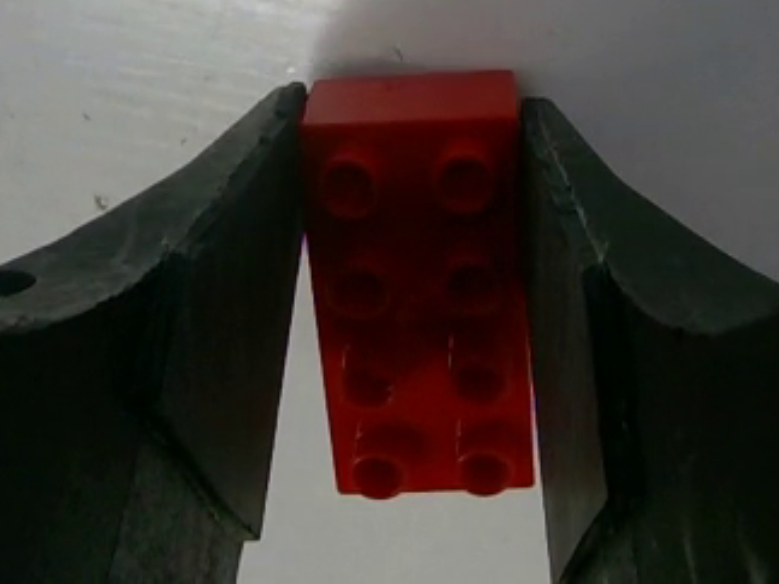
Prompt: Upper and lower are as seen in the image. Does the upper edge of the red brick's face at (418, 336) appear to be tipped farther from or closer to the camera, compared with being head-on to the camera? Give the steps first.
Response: Normal (right, down, forward): x=-0.11, y=0.56, z=-0.82
Result: Closer to the camera

